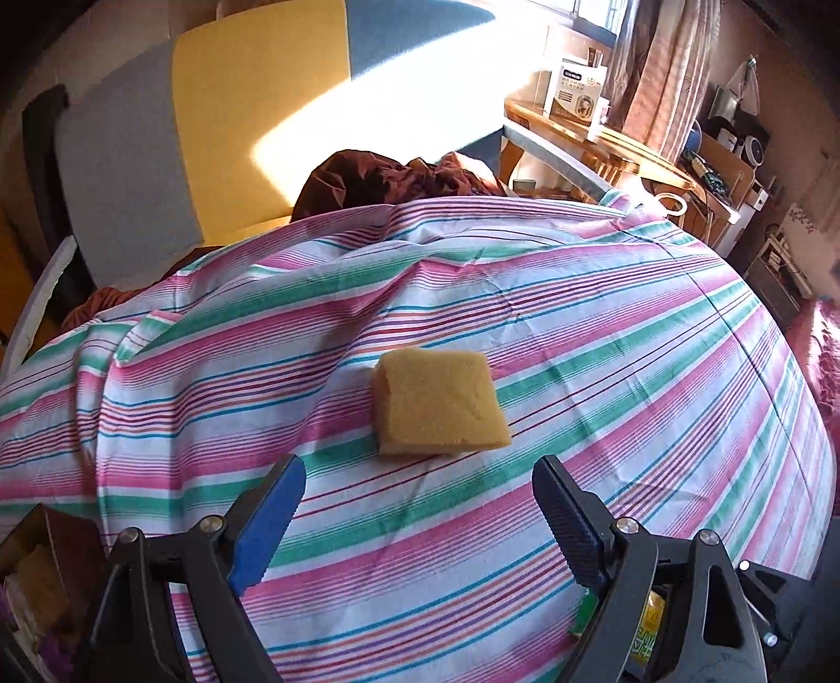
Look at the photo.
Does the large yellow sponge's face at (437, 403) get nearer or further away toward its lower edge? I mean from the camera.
nearer
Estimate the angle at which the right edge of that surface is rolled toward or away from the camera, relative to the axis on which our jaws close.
away from the camera by 7°
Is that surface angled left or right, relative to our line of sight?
right
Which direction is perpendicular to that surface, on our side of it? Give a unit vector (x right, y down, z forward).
[0.14, -0.52, -0.84]
